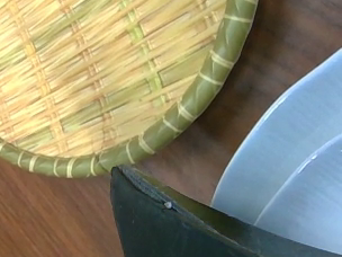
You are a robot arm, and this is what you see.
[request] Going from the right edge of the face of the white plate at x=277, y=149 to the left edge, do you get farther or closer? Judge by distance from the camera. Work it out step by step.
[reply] Normal (right, down, forward): x=-0.43, y=0.13, z=-0.89
Result: Farther.
